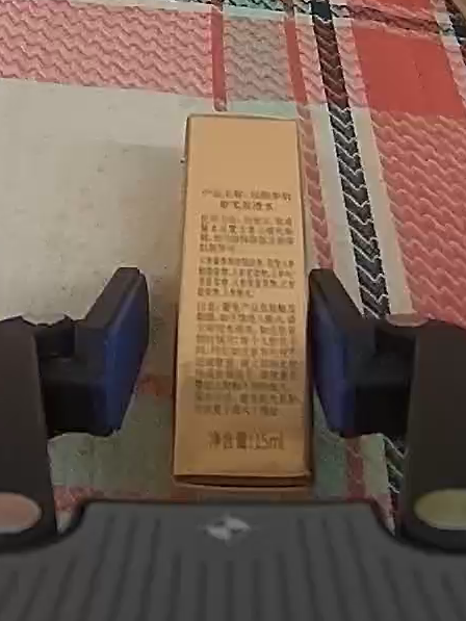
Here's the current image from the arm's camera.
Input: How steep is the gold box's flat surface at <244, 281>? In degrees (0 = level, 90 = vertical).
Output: 8°
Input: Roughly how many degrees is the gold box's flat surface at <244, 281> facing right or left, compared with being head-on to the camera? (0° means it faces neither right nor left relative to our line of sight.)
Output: 4° right
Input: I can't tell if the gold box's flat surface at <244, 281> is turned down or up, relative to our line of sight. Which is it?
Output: up
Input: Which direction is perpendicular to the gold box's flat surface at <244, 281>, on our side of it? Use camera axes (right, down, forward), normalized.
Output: [0.04, -0.43, -0.90]
